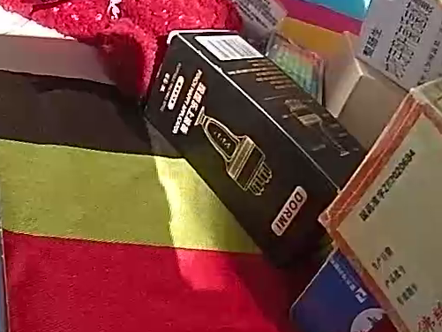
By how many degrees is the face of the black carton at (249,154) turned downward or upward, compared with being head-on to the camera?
Down by 14°.
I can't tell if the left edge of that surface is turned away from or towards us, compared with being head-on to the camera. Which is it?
Away.
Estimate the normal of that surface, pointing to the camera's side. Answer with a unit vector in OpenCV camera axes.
x=-0.64, y=0.21, z=-0.74
